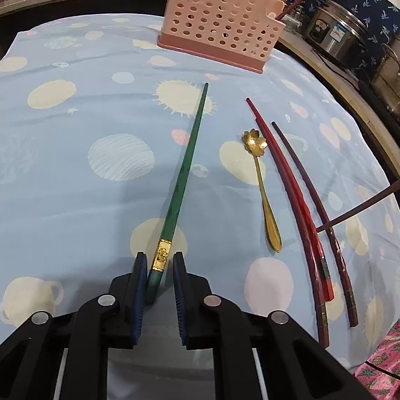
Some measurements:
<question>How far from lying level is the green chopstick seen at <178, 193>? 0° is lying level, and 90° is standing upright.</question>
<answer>0°.</answer>
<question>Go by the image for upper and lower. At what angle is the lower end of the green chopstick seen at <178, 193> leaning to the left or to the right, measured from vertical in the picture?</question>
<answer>15° left.</answer>
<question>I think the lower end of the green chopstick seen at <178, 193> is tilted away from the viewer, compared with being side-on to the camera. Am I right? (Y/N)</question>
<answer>N</answer>
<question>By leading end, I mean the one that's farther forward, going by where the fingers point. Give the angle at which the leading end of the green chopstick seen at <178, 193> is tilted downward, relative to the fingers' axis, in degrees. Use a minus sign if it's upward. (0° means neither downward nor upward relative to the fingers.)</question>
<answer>-43</answer>
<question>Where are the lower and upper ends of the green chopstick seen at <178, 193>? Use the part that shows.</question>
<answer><146, 303> and <206, 82></answer>
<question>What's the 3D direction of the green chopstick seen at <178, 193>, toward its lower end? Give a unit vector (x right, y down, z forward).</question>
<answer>x=-0.17, y=0.82, z=-0.55</answer>
